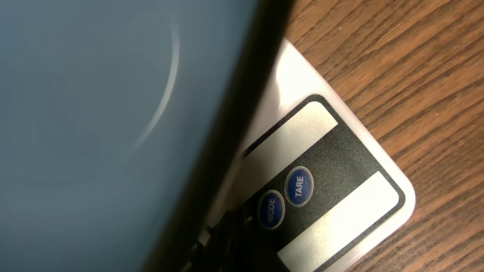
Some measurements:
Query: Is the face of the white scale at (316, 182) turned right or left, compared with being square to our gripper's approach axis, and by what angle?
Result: Left by 3°.
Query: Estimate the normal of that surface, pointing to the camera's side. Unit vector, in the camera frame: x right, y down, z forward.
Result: (-0.06, 0.03, -1.00)
